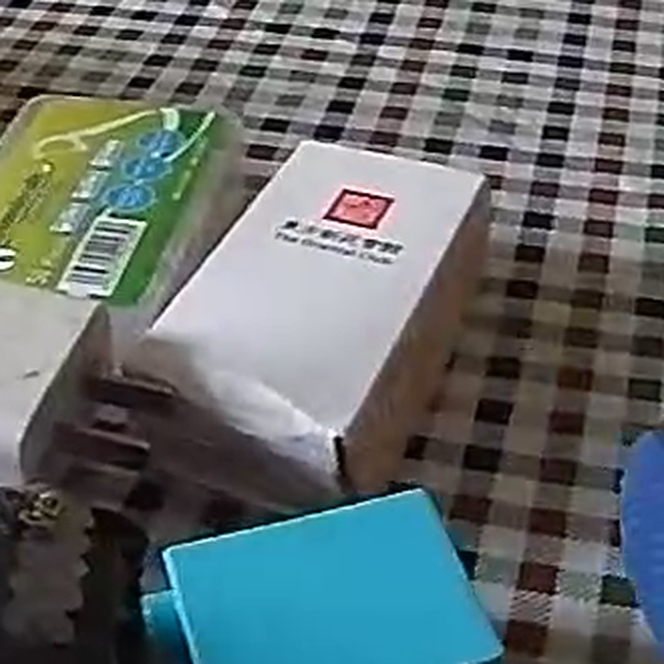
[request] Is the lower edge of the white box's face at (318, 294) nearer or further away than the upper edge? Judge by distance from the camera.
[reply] nearer
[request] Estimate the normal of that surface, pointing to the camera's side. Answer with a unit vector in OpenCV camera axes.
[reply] x=0.00, y=-0.75, z=-0.67
